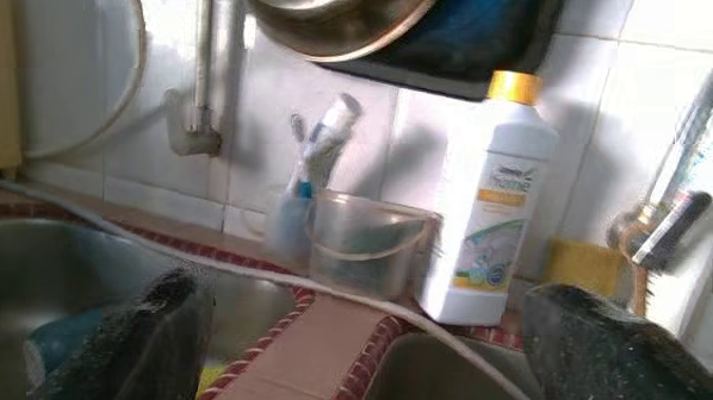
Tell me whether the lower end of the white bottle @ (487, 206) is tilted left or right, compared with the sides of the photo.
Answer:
Left
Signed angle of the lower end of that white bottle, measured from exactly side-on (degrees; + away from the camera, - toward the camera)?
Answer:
7
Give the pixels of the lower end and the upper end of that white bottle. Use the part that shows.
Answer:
(457, 326) and (520, 73)
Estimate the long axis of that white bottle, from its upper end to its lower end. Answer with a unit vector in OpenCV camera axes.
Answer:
(-0.16, 0.98, 0.14)
